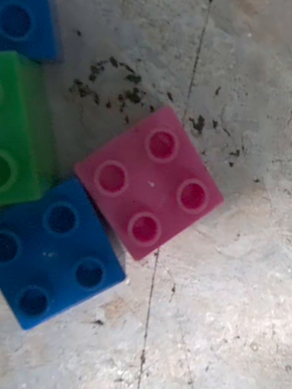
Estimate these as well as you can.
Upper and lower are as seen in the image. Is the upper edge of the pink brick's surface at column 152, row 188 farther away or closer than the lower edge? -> Closer.
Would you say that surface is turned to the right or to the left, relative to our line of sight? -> To the right.
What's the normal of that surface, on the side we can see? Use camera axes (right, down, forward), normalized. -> [0.18, 0.21, -0.96]
